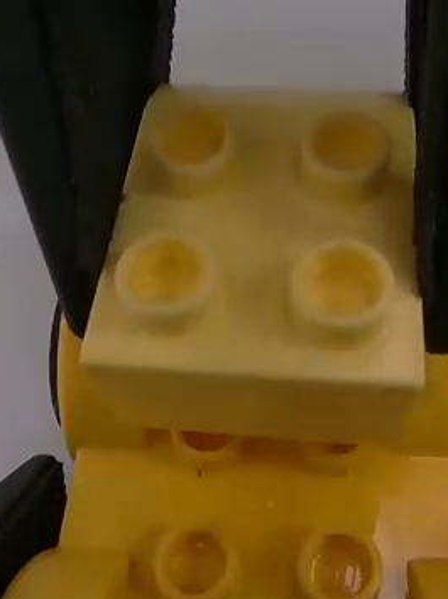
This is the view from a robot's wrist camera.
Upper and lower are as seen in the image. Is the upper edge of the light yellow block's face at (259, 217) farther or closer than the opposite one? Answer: Farther
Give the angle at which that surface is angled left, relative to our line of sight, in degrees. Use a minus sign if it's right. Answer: 4
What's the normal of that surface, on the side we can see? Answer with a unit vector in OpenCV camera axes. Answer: x=-0.11, y=-0.38, z=-0.92
